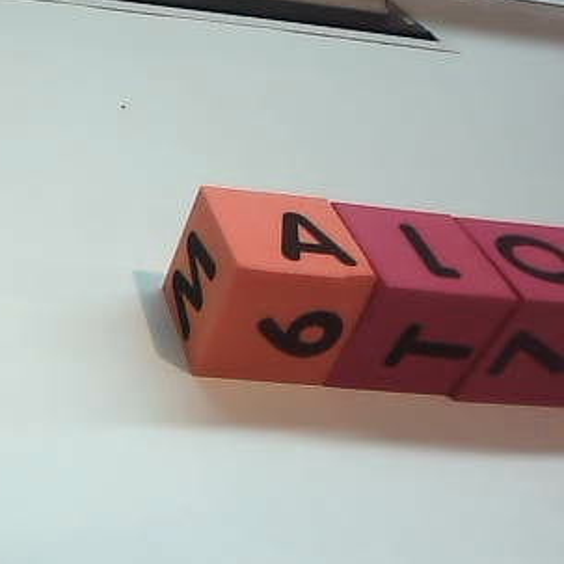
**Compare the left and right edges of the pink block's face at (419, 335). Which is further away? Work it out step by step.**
Normal (right, down, forward): x=0.26, y=0.66, z=-0.71
Result: right

